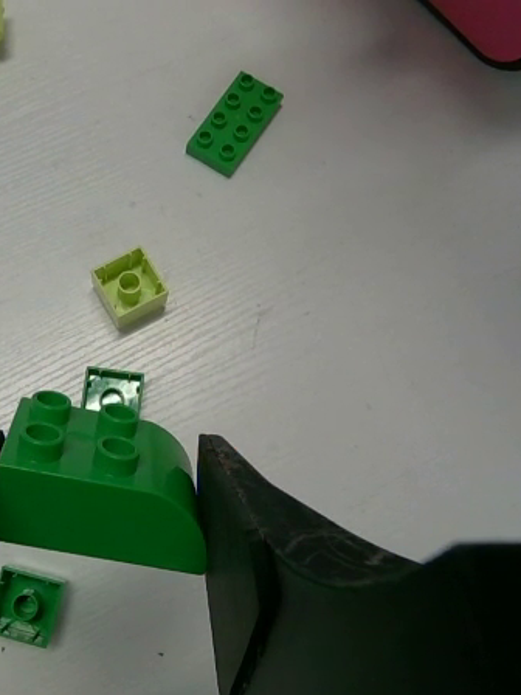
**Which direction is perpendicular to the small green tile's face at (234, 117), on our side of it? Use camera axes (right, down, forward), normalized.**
(0.25, -0.24, -0.94)

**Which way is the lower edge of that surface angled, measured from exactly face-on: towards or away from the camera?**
Towards the camera.

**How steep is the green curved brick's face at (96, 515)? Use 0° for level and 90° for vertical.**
37 degrees.

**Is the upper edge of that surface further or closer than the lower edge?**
Closer.

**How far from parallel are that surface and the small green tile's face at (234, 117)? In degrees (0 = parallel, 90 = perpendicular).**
36 degrees.

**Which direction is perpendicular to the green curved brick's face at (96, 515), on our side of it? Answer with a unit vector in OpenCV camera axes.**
(0.14, 0.36, -0.92)

